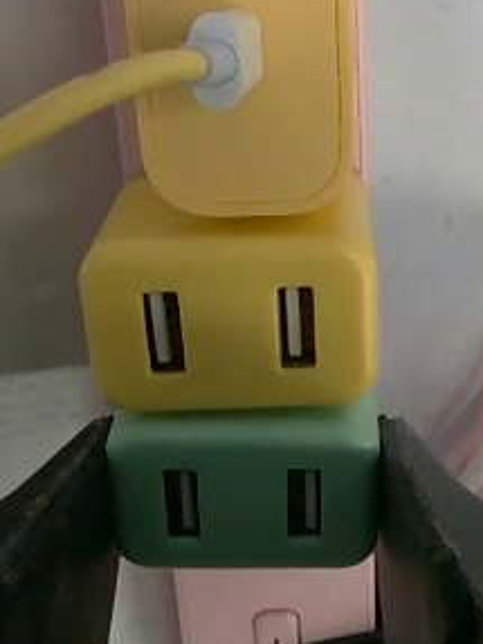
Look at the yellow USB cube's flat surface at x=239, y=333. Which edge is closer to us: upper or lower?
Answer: upper
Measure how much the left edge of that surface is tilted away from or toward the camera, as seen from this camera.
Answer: 8° away
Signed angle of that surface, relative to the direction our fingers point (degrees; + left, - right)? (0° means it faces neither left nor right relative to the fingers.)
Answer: 5
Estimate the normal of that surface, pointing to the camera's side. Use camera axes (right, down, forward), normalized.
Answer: x=-0.12, y=0.40, z=-0.91
